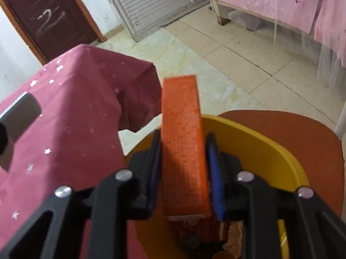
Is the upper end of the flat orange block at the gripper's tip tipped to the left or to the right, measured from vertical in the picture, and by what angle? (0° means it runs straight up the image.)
To the left by 3°

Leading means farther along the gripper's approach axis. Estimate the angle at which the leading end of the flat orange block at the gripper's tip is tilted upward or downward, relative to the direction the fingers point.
Upward by 38°

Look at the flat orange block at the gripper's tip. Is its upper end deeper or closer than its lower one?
Deeper

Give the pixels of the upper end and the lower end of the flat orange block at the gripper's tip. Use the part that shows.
[179, 75] and [186, 221]

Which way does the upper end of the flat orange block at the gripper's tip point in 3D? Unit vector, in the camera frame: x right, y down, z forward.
[-0.02, -0.90, 0.44]

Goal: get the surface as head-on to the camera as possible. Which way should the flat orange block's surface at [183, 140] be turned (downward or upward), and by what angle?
Turn it downward by 23°

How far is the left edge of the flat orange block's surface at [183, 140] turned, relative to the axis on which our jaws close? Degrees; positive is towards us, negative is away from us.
-6

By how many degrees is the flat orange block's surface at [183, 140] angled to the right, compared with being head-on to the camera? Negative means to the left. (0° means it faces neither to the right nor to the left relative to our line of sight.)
-7

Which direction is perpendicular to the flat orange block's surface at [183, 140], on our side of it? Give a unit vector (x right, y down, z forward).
[-0.15, -0.44, -0.89]

